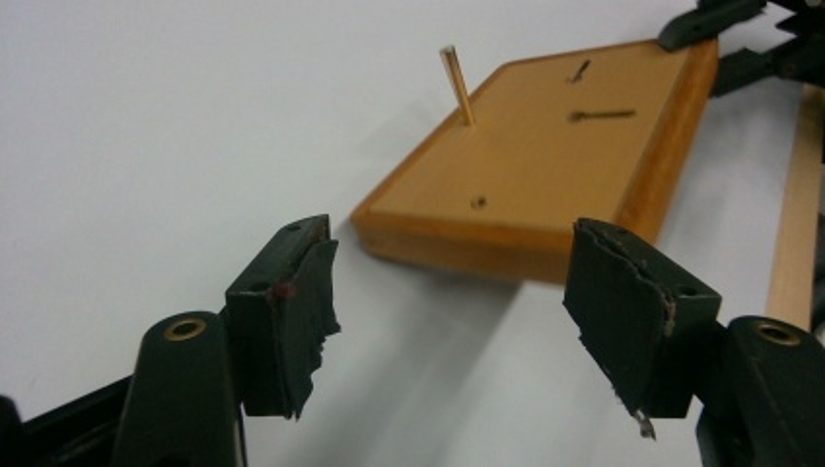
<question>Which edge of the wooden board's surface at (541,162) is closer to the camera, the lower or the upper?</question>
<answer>The lower edge.</answer>
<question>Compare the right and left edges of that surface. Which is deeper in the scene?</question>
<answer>The left edge.</answer>
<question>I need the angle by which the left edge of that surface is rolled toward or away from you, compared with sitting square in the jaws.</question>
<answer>Away from me by 19 degrees.</answer>
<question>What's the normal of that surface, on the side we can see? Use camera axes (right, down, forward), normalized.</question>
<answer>x=-0.33, y=-0.75, z=-0.57</answer>
